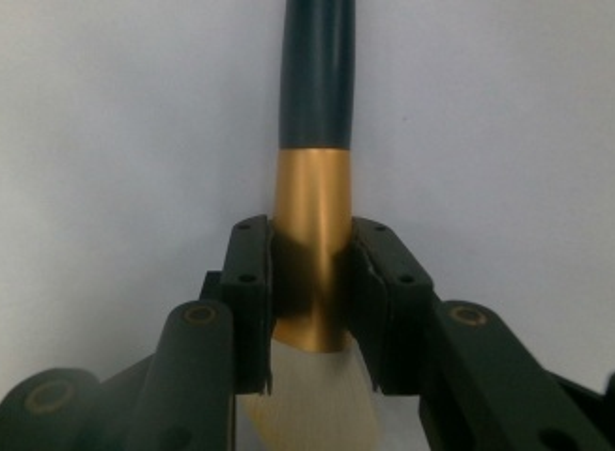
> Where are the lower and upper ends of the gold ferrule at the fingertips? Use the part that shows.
<309, 350> and <313, 149>
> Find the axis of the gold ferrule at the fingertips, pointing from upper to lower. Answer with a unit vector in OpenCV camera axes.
[-0.02, 1.00, 0.04]
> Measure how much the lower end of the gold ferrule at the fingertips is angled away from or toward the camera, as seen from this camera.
6 deg away.
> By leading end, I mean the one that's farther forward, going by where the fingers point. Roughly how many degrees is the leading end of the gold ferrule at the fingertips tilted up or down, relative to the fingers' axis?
74 deg up.
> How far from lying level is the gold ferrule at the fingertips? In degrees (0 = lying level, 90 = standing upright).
7 deg.
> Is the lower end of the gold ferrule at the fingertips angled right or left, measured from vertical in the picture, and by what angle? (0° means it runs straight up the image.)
1 deg left.
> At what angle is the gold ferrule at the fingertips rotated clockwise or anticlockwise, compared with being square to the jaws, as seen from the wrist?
0 deg.
